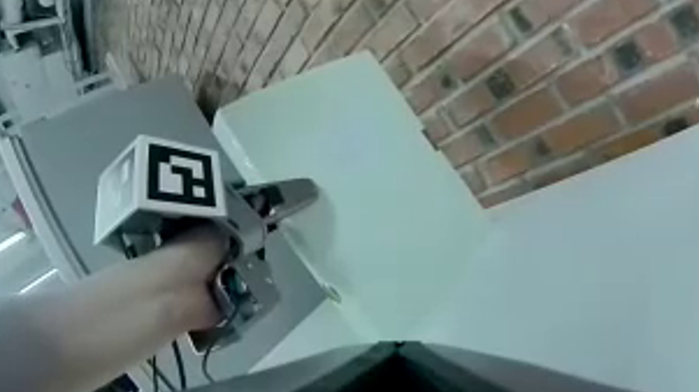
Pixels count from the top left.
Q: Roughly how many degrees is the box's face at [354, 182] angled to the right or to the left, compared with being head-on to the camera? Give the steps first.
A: Normal (right, down, forward): (0.42, -0.29, -0.86)
Result: To the right by 27°.
